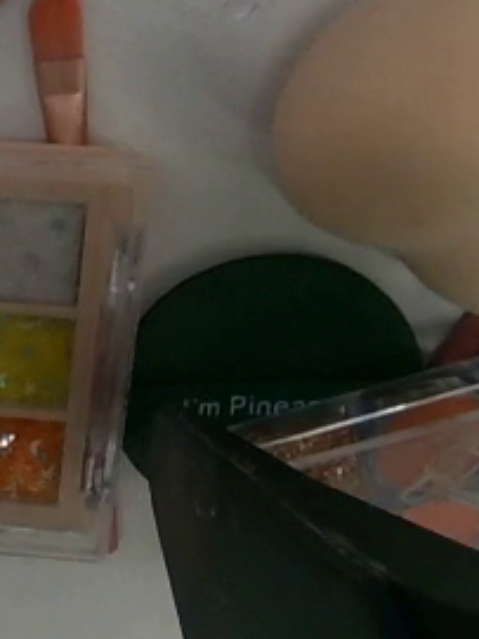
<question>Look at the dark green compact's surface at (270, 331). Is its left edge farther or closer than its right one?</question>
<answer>Closer.</answer>
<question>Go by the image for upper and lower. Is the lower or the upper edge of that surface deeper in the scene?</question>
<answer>Lower.</answer>
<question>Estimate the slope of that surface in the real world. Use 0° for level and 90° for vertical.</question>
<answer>13 degrees.</answer>
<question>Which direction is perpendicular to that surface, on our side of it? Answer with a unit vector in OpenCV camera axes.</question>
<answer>(0.17, 0.24, -0.95)</answer>
